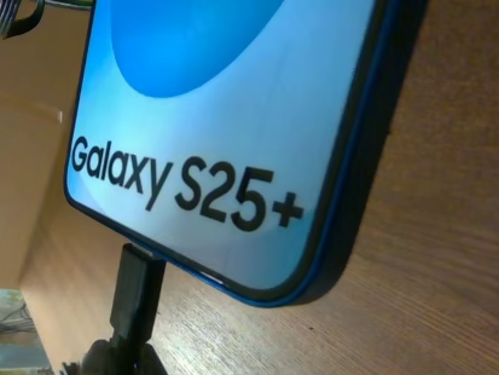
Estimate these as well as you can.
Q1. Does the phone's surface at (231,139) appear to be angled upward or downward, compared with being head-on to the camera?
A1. Up.

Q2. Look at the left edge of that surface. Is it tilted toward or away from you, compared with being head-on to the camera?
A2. Away.

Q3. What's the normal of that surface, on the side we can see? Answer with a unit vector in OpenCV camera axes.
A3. [-0.60, -0.14, -0.79]

